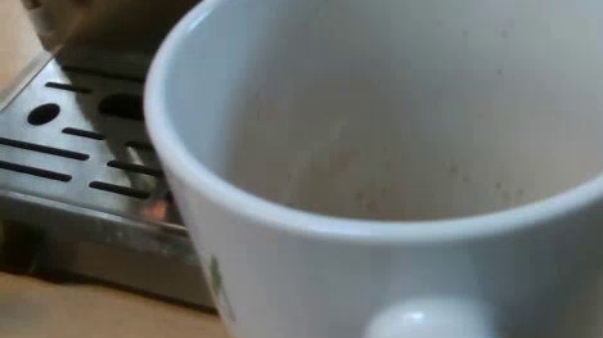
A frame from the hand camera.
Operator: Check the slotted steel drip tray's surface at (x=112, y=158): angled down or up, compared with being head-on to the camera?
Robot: up
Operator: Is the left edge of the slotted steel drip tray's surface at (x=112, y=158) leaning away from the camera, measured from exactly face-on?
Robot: yes
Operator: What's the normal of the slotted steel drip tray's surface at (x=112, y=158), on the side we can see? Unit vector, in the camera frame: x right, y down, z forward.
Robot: x=-0.22, y=-0.72, z=-0.65
